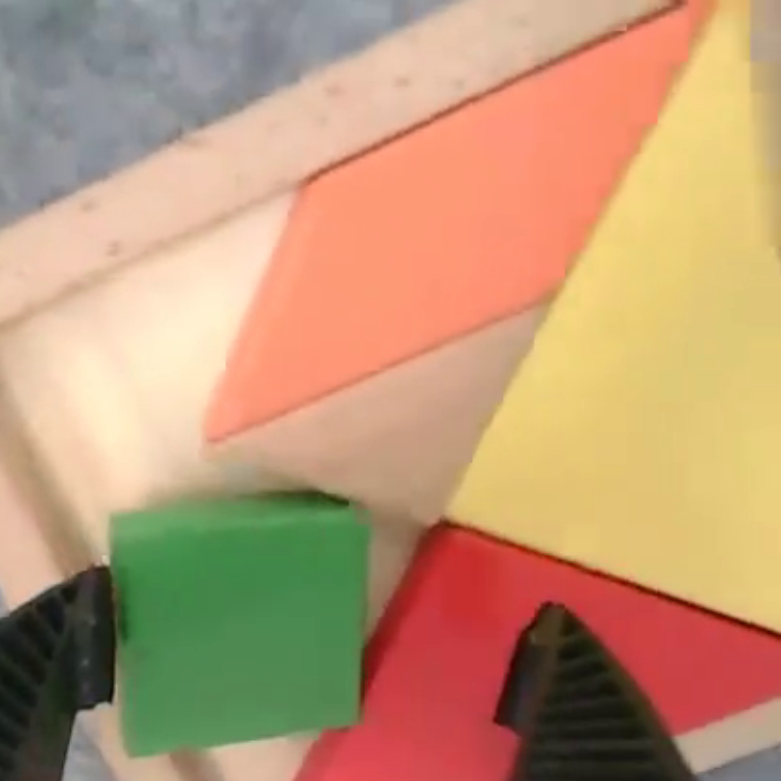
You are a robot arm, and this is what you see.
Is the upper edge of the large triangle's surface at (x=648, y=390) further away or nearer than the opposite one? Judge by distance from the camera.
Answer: Nearer.
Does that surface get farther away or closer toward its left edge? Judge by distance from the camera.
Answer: Closer.
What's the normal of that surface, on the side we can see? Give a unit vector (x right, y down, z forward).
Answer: [0.25, 0.26, -0.93]
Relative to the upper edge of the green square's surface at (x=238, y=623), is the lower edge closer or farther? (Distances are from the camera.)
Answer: Farther.
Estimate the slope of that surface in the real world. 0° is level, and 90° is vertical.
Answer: 2 degrees.
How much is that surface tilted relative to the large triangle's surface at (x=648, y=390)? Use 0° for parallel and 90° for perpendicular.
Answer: 2 degrees.
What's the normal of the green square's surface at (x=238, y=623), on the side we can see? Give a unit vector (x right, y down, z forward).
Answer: [0.28, 0.25, -0.93]
